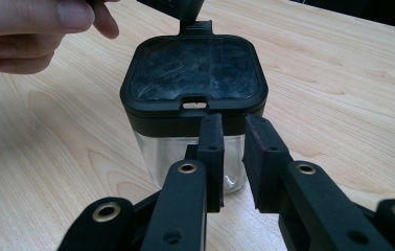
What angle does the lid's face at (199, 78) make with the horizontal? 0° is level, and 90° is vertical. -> 3°
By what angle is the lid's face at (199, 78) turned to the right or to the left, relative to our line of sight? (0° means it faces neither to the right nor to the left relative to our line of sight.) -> 3° left
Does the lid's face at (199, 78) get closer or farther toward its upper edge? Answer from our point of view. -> farther
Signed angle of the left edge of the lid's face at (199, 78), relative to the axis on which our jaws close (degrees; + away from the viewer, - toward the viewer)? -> 0
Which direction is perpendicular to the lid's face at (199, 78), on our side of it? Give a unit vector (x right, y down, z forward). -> (-0.04, -0.66, -0.75)
